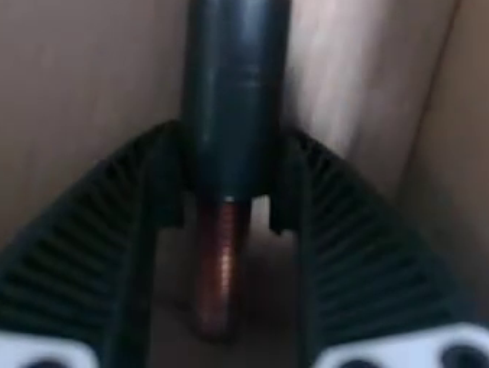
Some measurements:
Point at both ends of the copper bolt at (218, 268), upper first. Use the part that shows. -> (224, 202) and (210, 340)
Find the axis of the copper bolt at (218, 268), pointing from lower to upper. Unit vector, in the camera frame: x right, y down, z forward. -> (0.10, -0.94, -0.33)
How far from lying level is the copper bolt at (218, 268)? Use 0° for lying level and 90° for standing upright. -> 10 degrees
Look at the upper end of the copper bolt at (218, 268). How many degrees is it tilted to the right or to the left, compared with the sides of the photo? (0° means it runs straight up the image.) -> to the right by 6 degrees
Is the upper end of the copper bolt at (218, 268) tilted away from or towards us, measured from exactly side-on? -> towards us
